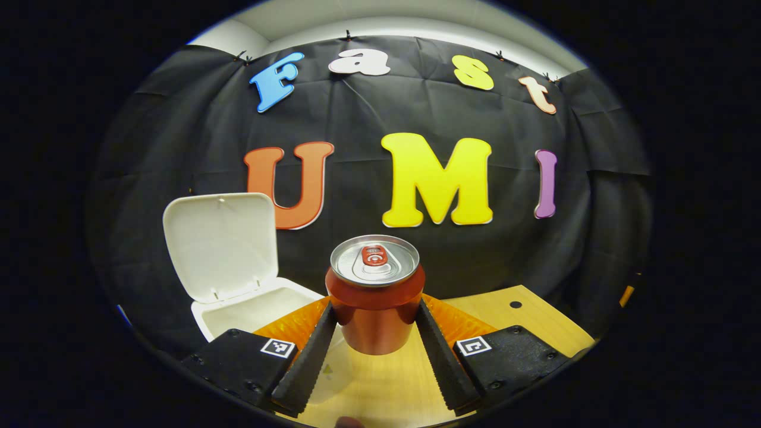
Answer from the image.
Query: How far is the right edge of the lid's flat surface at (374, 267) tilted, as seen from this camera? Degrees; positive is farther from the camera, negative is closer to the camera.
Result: -3
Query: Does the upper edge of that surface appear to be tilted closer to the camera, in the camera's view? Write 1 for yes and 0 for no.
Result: 0
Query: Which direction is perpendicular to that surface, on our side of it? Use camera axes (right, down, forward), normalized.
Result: x=-0.02, y=-0.88, z=-0.47
